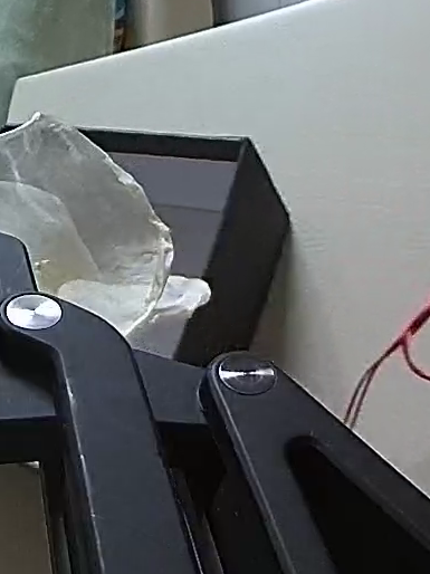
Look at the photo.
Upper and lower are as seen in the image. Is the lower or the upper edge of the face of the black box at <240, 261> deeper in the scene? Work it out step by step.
Normal (right, down, forward): x=0.91, y=0.19, z=-0.37
Result: the lower edge
